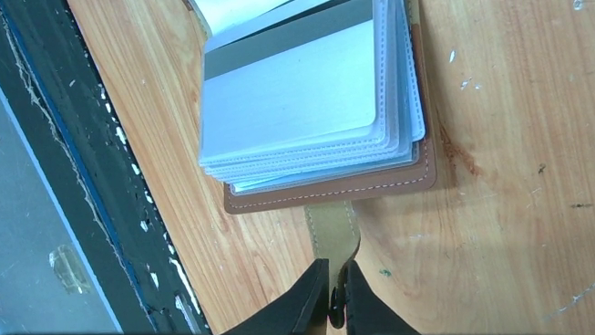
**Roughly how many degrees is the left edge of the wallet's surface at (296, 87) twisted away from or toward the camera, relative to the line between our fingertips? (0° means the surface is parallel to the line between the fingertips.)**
Away by 30 deg.

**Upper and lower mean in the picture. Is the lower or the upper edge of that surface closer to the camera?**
Lower.

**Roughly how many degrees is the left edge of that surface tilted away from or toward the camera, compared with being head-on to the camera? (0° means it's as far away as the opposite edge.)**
Away by 40 deg.

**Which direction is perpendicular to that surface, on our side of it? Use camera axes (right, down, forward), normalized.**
[-0.61, -0.21, -0.77]

